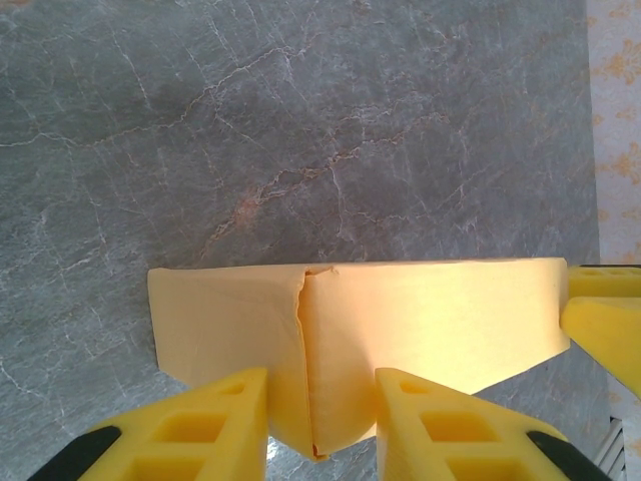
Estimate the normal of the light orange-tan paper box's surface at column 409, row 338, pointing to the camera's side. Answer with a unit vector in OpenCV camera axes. x=0.64, y=-0.05, z=-0.76
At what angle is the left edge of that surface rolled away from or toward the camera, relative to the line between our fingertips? 41 degrees toward the camera.
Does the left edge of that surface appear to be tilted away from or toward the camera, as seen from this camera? Toward the camera.
